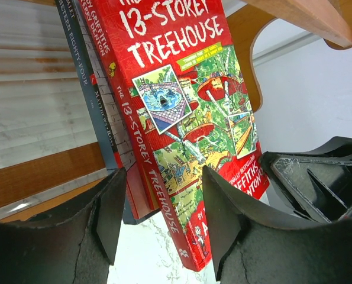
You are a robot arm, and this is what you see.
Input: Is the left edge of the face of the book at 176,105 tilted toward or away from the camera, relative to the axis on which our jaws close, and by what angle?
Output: 37° toward the camera.
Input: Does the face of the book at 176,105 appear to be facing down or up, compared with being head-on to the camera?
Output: Up.
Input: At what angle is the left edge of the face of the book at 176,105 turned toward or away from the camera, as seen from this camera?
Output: 41° toward the camera.
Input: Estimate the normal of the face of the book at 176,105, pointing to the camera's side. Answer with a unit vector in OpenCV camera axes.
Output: x=0.64, y=-0.12, z=-0.76
